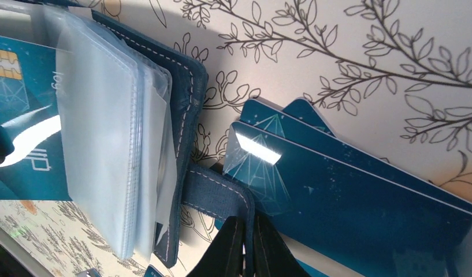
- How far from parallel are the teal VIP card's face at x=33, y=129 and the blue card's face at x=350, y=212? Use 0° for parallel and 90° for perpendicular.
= 30°
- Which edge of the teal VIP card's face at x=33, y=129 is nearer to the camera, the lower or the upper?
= upper
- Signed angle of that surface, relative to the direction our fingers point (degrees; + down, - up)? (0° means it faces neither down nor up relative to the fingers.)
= 5
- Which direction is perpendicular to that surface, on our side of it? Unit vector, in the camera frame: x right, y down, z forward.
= [0.03, 0.49, -0.87]
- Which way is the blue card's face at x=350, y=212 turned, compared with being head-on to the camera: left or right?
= left
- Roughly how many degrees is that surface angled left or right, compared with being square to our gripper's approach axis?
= 24° left
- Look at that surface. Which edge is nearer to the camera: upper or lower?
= upper
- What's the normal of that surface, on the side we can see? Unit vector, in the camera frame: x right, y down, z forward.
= [-0.47, 0.35, -0.81]
